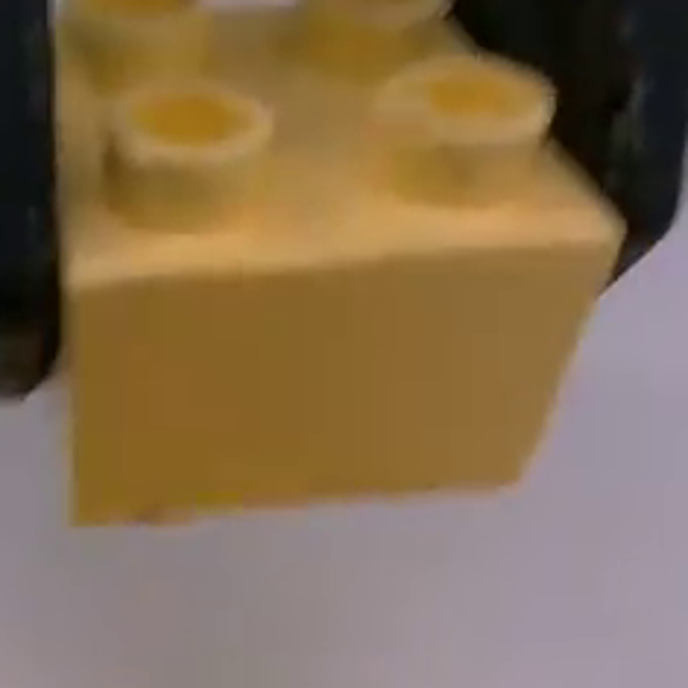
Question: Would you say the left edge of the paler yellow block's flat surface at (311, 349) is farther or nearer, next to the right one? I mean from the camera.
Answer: Nearer

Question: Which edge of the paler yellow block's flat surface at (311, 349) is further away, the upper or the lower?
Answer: Lower

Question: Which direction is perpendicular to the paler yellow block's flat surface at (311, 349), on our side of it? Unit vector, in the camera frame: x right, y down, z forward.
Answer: (0.33, 0.46, -0.83)

